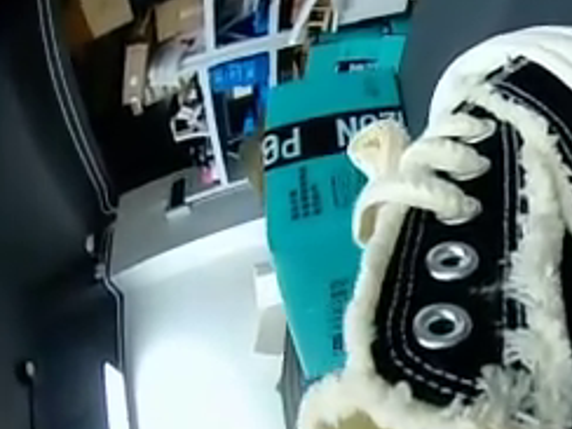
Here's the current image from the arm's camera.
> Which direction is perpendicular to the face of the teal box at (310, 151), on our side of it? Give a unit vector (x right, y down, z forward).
x=-0.13, y=-0.58, z=-0.81
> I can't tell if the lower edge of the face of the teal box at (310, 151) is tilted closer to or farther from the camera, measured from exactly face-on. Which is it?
closer
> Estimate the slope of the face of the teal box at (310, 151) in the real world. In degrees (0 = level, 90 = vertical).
90°
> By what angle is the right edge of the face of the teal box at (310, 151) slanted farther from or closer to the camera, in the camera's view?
closer by 5°
